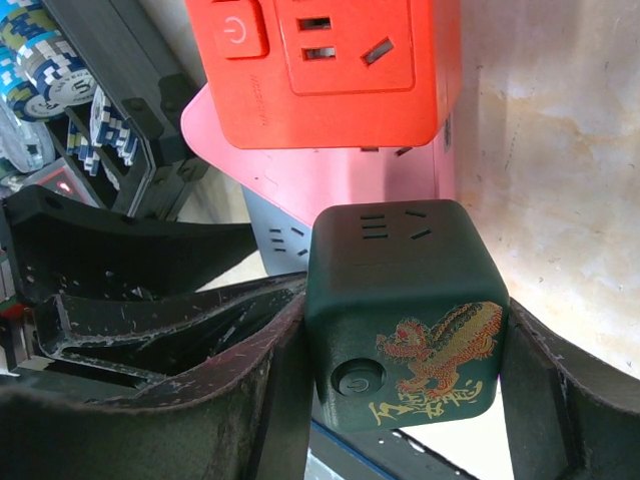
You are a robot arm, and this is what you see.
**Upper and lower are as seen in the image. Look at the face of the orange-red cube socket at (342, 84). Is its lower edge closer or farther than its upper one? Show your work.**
Normal (right, down, forward): x=-0.23, y=0.58, z=-0.78
Result: farther

